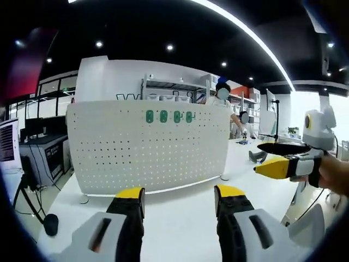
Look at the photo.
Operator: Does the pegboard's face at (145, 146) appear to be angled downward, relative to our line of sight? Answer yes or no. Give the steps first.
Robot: Normal (right, down, forward): (0.37, 0.13, -0.92)
Result: Yes
